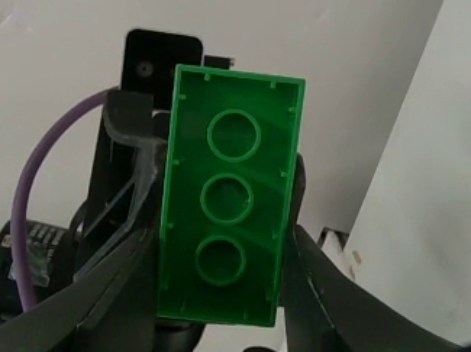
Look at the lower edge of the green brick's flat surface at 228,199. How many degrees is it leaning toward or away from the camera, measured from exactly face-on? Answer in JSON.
{"direction": "away", "degrees": 5}

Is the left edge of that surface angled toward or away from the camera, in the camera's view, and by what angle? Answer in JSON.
{"direction": "away", "degrees": 4}

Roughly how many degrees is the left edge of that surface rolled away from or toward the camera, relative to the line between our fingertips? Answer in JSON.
{"direction": "away", "degrees": 2}

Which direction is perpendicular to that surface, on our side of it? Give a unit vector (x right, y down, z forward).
x=-0.06, y=0.05, z=-1.00

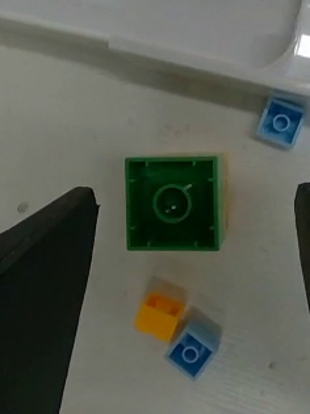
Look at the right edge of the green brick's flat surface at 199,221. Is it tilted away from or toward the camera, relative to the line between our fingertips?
Toward

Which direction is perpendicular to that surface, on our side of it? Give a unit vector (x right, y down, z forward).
x=-0.36, y=0.13, z=-0.93

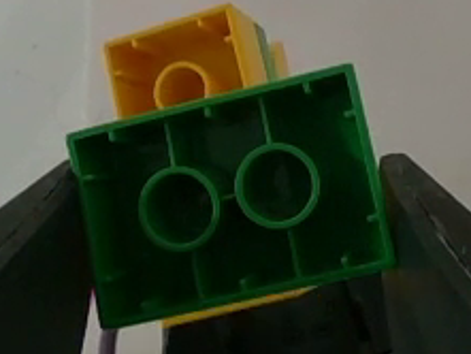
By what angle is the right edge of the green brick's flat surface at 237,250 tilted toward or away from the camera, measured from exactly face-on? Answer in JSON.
{"direction": "toward", "degrees": 8}

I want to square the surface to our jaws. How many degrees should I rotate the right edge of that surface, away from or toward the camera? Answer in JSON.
{"turn": "away", "degrees": 5}

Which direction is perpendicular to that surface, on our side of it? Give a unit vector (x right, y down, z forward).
x=-0.14, y=0.01, z=-0.99

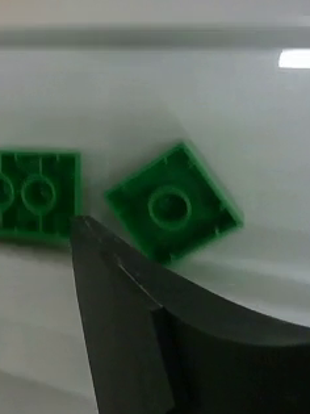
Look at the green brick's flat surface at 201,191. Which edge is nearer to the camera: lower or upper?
The upper edge

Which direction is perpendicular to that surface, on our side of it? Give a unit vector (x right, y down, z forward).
x=-0.19, y=0.19, z=-0.96

